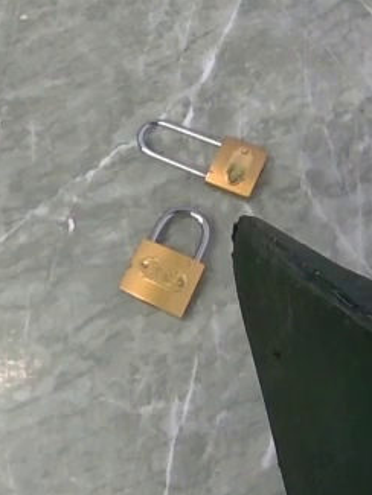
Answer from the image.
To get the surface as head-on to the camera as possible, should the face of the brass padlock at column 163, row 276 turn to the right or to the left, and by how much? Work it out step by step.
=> Normal (right, down, forward): [-0.05, -0.26, -0.96]
Result: turn it to the right by 5 deg
